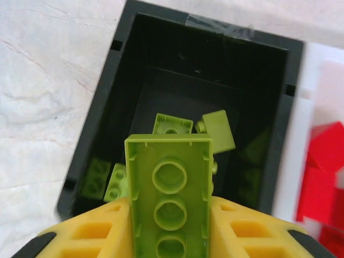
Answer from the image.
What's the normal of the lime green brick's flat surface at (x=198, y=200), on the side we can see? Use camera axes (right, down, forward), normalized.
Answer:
[-0.03, 0.12, -0.99]
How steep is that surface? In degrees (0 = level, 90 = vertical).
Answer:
16°.
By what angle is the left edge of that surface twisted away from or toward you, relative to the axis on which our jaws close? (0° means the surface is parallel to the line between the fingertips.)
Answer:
Away from me by 3°.
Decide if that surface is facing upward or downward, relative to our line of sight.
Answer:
Downward.
